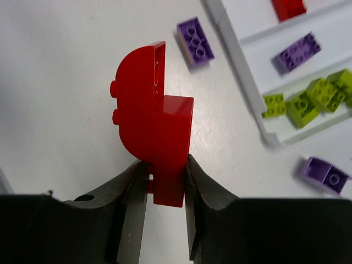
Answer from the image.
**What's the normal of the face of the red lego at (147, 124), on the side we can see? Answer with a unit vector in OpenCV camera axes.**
(-0.13, 0.41, -0.90)

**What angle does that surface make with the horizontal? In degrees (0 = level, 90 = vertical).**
29 degrees

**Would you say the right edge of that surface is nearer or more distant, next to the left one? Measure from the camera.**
Nearer

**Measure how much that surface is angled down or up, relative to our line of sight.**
23 degrees down

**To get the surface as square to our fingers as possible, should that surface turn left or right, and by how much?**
Turn it 8 degrees right

